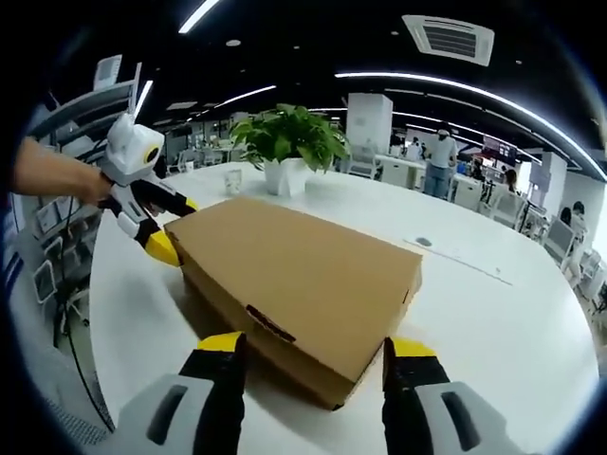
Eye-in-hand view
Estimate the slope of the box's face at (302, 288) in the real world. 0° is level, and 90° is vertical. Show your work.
Normal (right, down, forward): [-0.01, -0.90, -0.44]
Up: [0.03, -0.90, -0.43]
Result: 2 deg.
